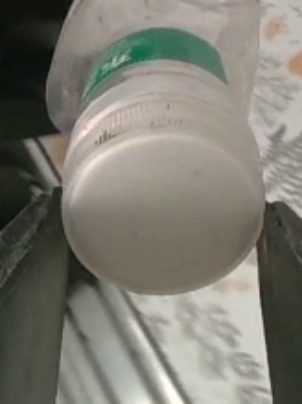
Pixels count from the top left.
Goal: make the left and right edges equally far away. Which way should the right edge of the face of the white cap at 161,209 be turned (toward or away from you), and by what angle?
turn it toward me by 1 degree
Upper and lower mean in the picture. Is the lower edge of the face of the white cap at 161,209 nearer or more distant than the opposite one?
more distant
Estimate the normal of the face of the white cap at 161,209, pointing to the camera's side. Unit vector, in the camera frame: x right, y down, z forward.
x=0.00, y=0.46, z=-0.89
